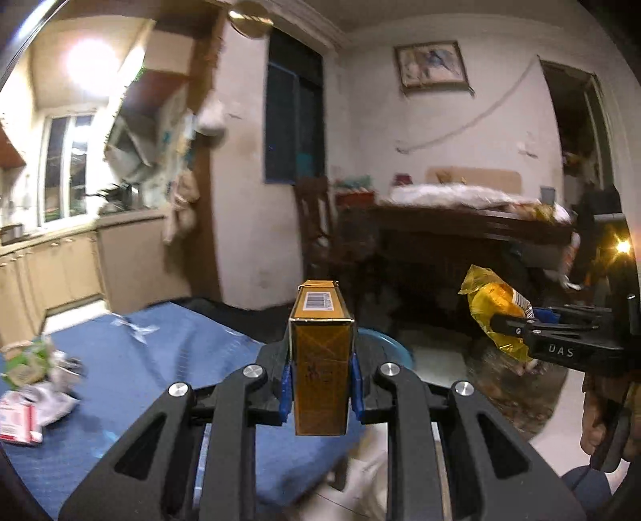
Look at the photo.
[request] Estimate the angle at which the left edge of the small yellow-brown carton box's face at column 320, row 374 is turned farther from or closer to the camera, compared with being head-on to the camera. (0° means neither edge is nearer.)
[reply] farther by 1 degree
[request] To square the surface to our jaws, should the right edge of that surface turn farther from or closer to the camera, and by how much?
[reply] turn it farther from the camera by 1 degree
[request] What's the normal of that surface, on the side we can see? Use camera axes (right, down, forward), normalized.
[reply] (-0.02, 0.02, -1.00)
